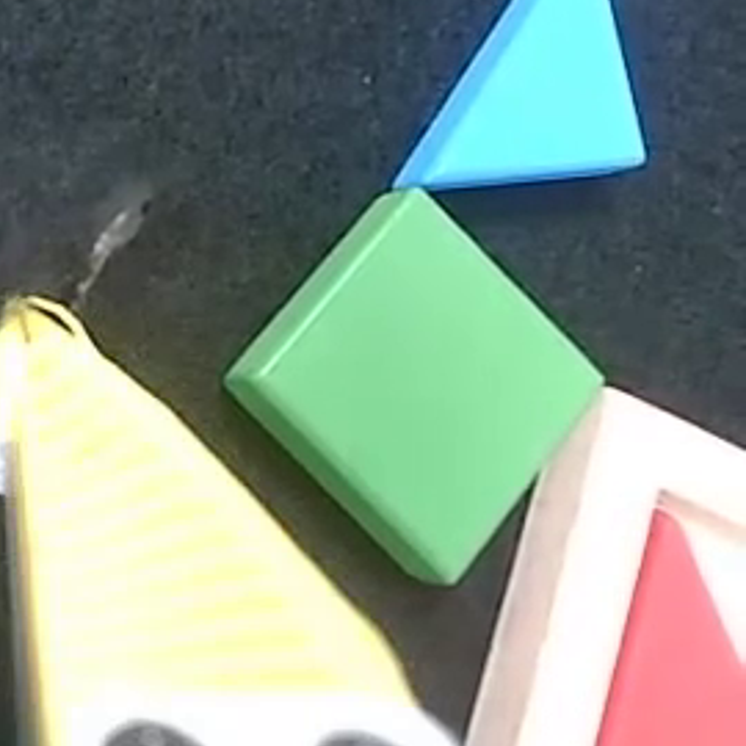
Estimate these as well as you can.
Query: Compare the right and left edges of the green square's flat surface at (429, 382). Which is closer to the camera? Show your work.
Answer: Normal (right, down, forward): x=0.52, y=-0.03, z=-0.86
Result: The left edge
